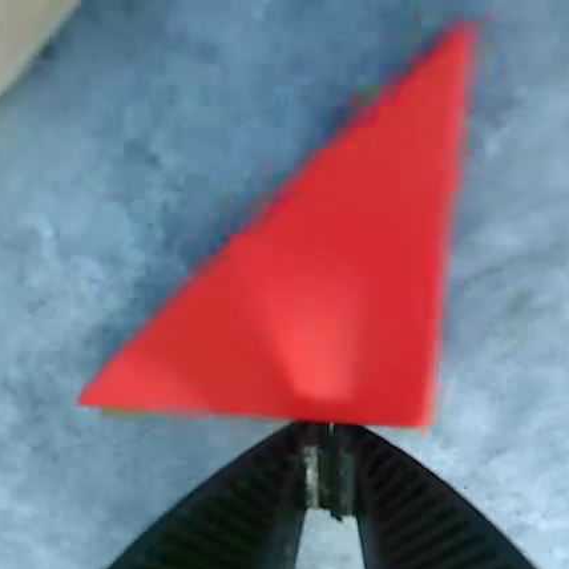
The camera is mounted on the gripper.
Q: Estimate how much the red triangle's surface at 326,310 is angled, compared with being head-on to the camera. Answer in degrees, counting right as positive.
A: -12
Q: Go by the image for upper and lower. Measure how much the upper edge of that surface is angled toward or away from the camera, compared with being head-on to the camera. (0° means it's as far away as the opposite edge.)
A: 25° toward the camera
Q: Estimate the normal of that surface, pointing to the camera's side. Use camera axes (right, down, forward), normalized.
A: (-0.25, 0.37, -0.89)
